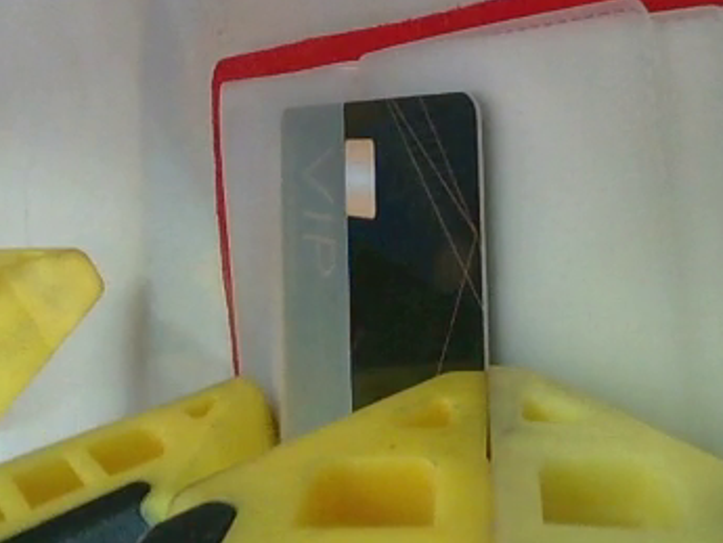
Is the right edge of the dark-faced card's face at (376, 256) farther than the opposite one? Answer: no
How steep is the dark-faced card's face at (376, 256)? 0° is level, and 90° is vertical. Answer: 3 deg
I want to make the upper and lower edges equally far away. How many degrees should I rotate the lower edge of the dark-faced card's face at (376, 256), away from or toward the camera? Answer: turn it 5 deg toward the camera
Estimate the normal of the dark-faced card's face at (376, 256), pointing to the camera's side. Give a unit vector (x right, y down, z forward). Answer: x=-0.86, y=0.05, z=-0.50
